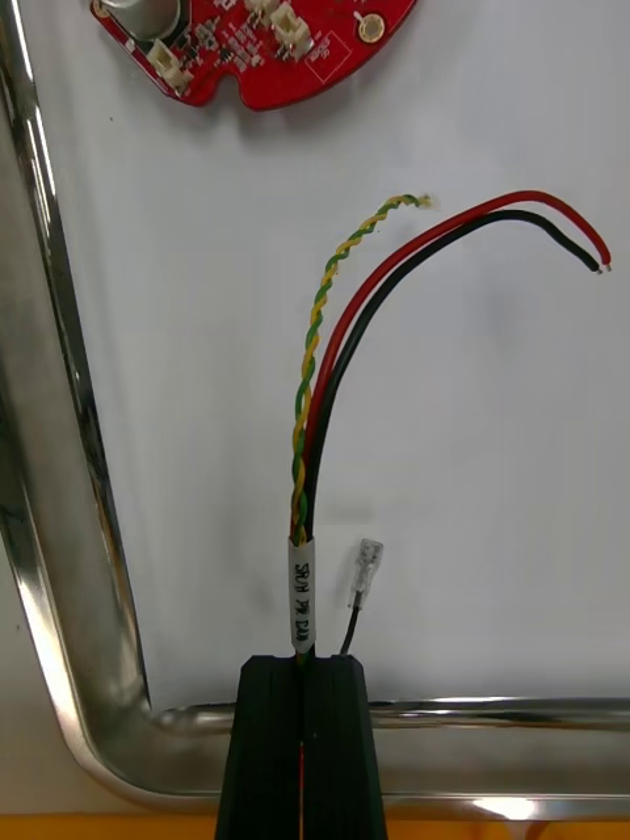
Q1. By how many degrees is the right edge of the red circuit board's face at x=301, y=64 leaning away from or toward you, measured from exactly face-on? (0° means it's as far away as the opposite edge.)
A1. 10° toward.

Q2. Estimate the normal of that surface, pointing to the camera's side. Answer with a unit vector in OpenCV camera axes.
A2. [-0.14, 0.16, -0.98]

